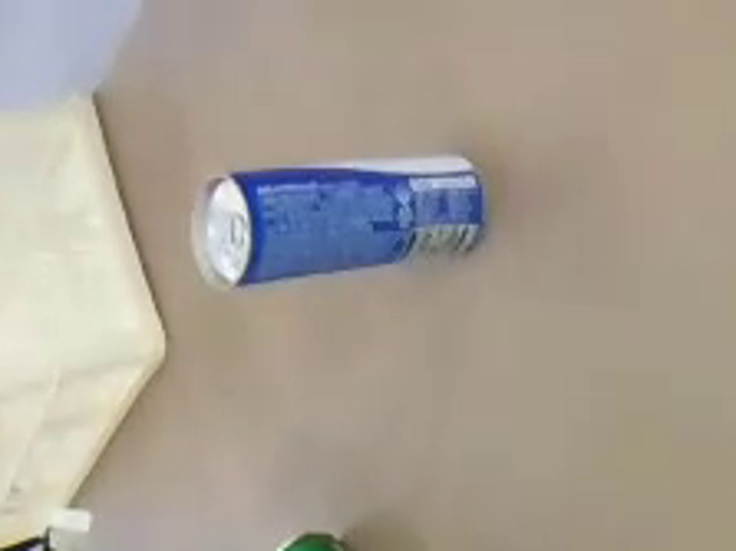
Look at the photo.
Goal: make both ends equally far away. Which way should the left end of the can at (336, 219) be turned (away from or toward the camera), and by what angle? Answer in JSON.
{"turn": "away", "degrees": 30}
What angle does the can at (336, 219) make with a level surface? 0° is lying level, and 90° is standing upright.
85 degrees
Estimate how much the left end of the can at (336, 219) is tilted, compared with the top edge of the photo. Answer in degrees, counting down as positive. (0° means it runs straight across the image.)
10
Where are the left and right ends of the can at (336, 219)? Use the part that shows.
(192, 248) and (481, 196)
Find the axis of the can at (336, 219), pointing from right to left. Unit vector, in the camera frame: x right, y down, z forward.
[-0.85, 0.15, -0.50]
